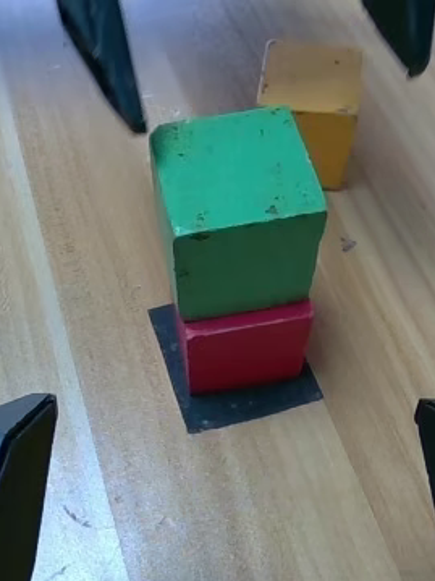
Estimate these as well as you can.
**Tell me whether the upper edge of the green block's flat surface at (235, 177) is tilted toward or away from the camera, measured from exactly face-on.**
Away

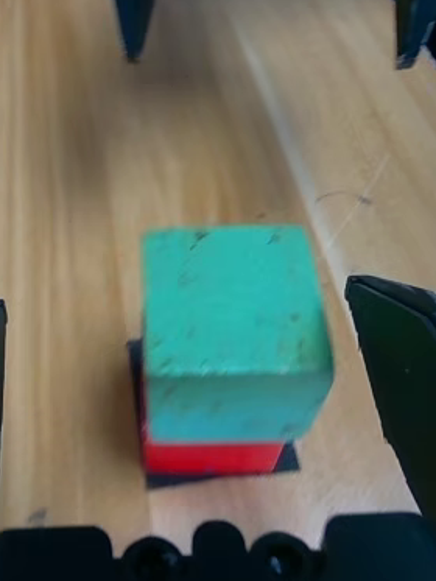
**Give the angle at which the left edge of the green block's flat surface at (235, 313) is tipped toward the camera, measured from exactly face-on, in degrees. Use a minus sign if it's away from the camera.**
8

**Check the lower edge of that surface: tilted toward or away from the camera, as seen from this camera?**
Toward

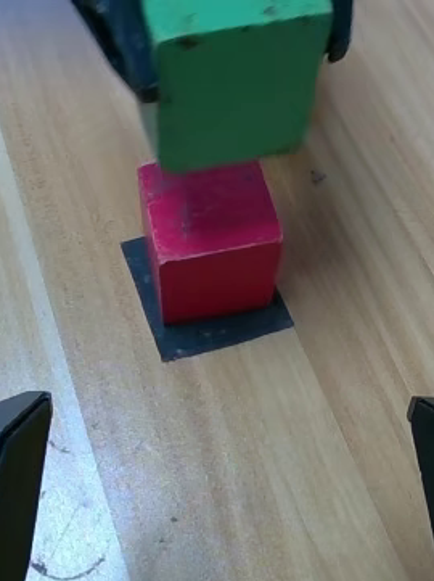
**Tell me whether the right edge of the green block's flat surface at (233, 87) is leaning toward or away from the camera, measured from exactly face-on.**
Away

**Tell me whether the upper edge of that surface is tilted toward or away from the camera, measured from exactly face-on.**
Toward

